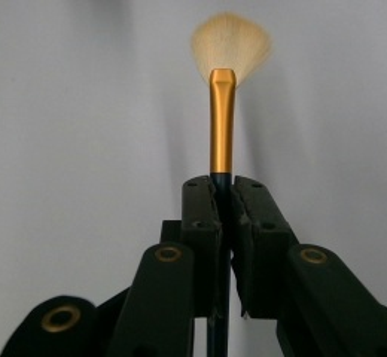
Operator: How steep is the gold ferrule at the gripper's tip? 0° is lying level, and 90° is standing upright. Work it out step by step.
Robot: Ends: lower [223, 171]; upper [222, 68]
Axis, upper to lower (right, down, forward): x=0.02, y=1.00, z=0.05
Up: x=-0.05, y=-0.27, z=-0.96
Result: 19 degrees
